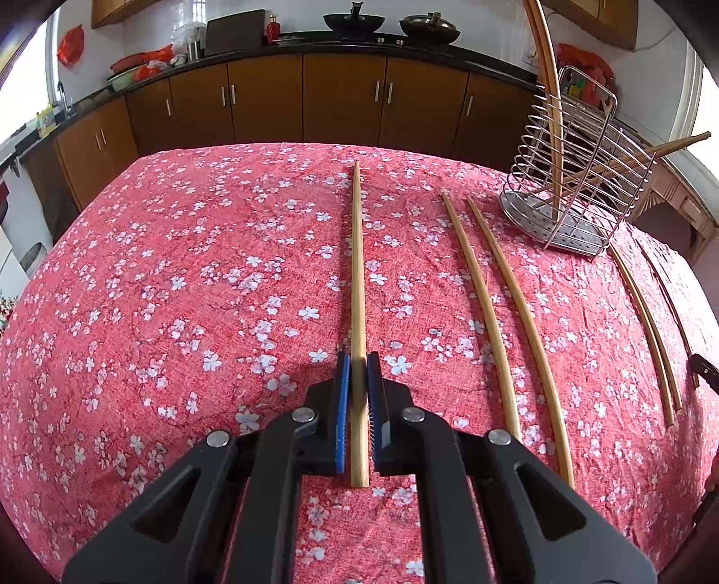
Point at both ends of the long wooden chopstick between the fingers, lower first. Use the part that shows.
(359, 488) and (356, 161)
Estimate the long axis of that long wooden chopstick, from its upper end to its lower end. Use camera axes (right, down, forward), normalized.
[0.01, 0.78, -0.63]
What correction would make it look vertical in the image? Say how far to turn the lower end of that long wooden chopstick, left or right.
0°
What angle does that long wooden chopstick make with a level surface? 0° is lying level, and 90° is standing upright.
0°
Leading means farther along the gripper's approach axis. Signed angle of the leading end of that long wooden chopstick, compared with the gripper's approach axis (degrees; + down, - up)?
-36
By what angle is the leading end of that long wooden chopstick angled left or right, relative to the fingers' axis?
0°
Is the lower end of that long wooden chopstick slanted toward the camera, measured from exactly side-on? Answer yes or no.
yes
